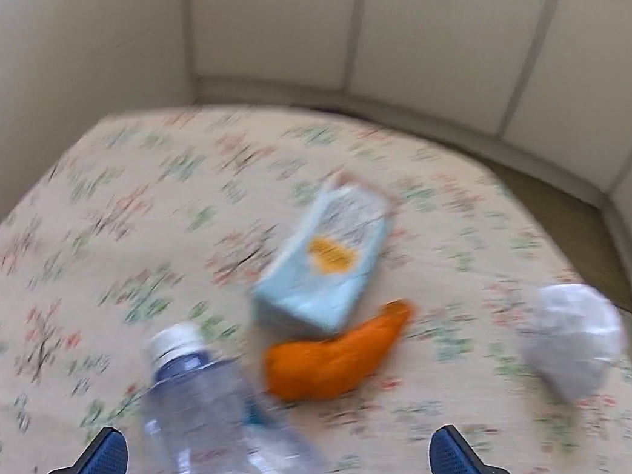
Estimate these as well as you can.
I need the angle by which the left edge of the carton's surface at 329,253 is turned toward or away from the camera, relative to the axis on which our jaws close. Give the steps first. Normal (right, down, forward): (0.24, -0.55, -0.80)
Line between the fingertips: (0.99, 0.02, 0.10)
Result: Toward the camera by 8 degrees
